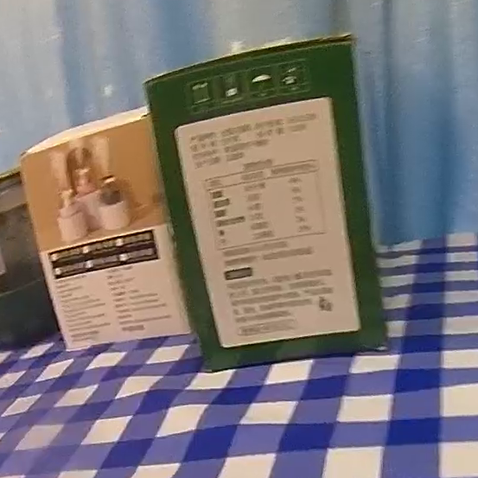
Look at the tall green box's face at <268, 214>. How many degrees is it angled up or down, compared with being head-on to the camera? Down by 13 deg
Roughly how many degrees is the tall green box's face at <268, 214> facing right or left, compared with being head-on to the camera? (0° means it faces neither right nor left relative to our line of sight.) Left by 11 deg
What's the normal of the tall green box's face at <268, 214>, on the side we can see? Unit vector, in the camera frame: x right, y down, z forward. (-0.23, 0.26, -0.94)
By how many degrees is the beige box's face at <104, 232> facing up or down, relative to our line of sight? Down by 18 deg
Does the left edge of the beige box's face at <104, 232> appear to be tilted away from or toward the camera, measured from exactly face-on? Away
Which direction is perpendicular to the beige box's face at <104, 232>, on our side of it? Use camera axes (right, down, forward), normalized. (-0.37, 0.26, -0.89)
